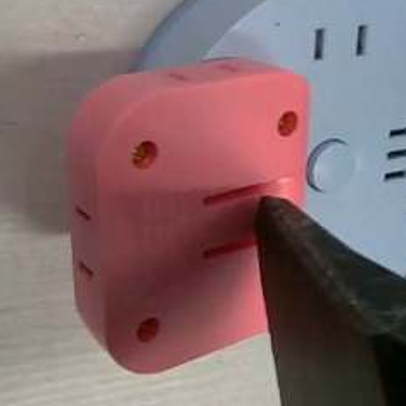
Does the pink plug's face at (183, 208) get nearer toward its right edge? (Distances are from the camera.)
no
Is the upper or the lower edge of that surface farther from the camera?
the lower edge
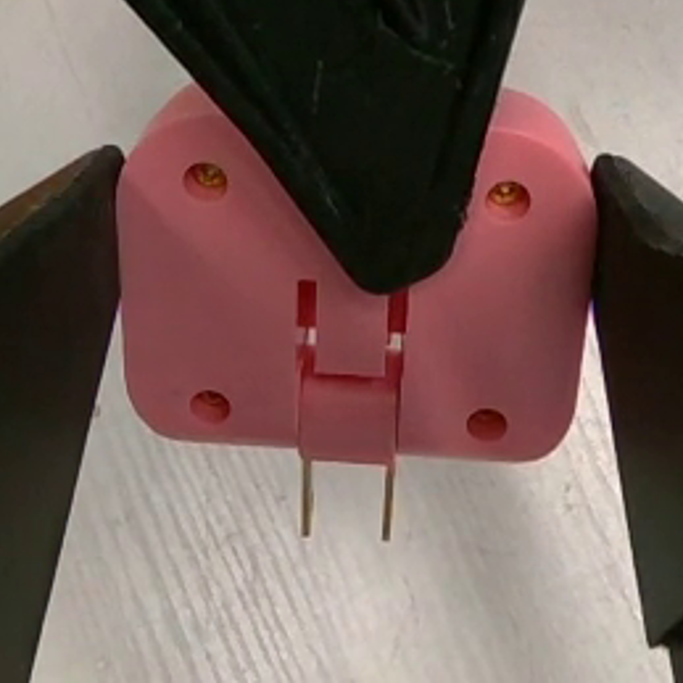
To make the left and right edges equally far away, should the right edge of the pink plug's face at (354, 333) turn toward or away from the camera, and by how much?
turn it away from the camera by 6 deg
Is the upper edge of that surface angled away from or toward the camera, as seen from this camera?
toward the camera
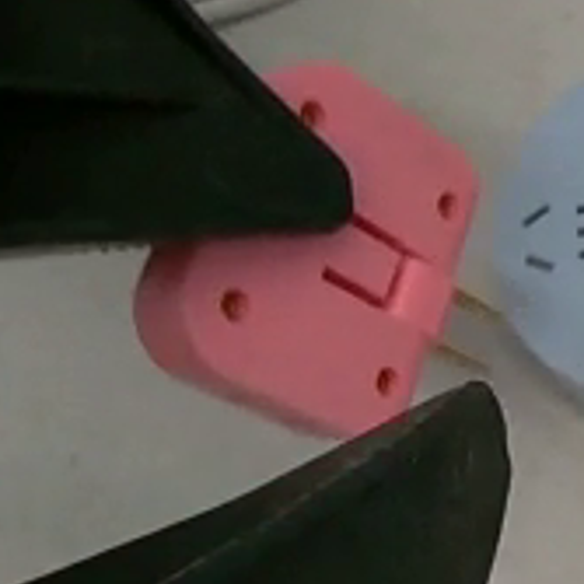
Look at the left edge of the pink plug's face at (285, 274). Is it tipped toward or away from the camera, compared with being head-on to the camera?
toward the camera
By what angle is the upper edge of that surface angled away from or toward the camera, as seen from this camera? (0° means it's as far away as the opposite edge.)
away from the camera by 4 deg
